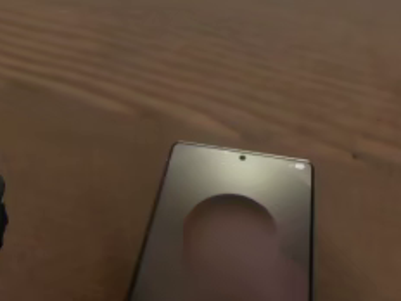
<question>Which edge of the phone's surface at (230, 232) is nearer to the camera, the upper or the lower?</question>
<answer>the lower edge</answer>
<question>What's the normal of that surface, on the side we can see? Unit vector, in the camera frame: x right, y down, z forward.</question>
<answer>[0.07, -0.63, -0.77]</answer>
